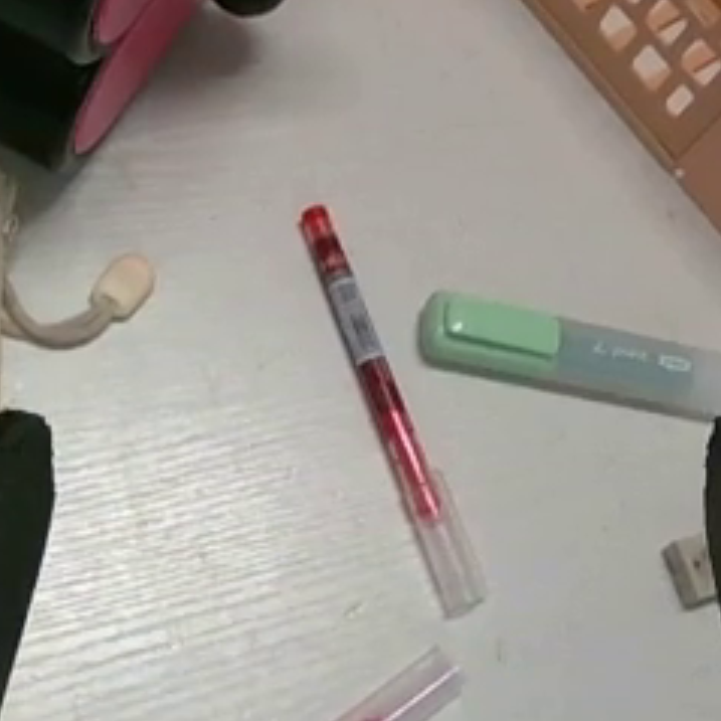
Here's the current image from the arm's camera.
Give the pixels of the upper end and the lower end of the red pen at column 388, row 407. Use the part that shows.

column 309, row 208 and column 469, row 610

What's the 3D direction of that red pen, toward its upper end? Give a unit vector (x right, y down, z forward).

(-0.36, -0.90, 0.24)

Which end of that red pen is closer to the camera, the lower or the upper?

the lower end

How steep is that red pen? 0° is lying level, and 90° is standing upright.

2 degrees

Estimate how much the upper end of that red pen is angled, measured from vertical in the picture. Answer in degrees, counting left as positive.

22

